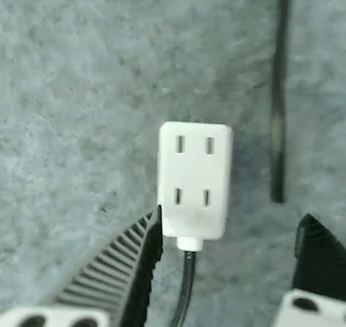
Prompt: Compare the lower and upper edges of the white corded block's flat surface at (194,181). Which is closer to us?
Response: Upper.

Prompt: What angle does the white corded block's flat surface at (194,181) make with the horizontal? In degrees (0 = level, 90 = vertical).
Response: 1 degree.

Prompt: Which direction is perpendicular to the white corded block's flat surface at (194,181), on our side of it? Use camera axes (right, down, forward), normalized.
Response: x=-0.08, y=0.13, z=-0.99

